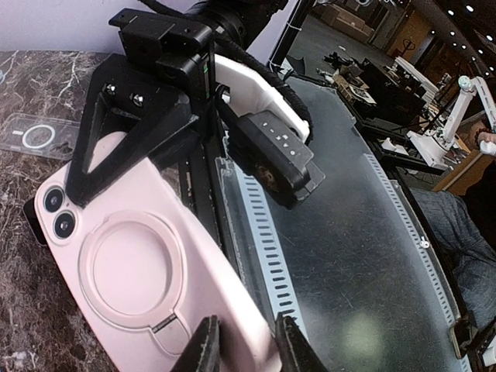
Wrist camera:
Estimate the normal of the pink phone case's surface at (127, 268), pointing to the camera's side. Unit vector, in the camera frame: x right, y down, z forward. (0.01, -0.37, -0.93)
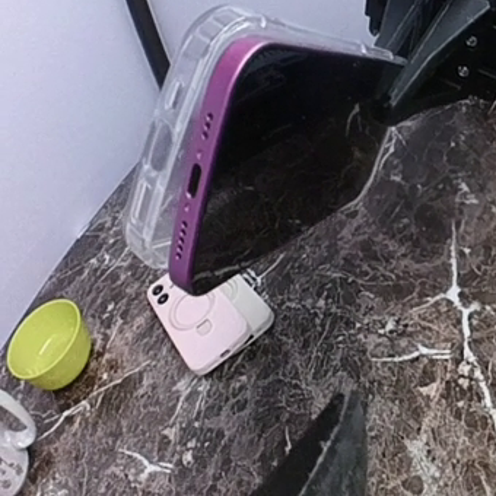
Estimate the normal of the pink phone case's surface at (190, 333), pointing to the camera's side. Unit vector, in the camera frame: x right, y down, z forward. (-0.41, -0.67, -0.63)
